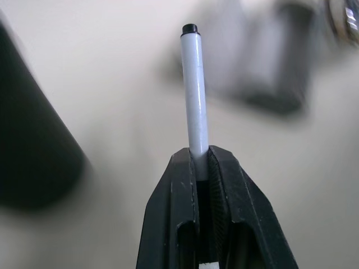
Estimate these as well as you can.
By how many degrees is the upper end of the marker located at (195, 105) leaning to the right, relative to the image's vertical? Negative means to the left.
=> -4
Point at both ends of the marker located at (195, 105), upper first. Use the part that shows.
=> (189, 24) and (200, 180)
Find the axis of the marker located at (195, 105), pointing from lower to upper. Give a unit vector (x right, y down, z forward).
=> (-0.06, -1.00, 0.05)
